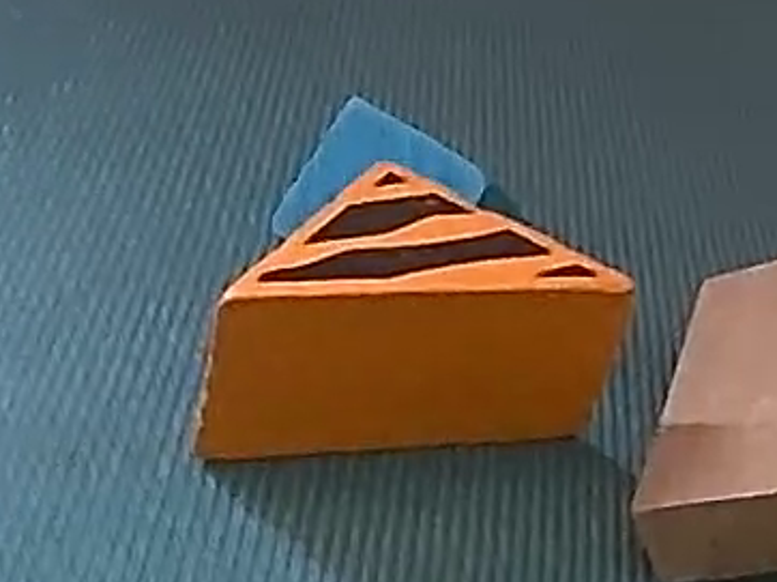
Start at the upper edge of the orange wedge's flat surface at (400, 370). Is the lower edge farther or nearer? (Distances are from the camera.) Farther.
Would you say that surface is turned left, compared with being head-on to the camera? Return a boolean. False
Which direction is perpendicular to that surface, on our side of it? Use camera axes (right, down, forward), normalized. [0.27, 0.61, -0.74]
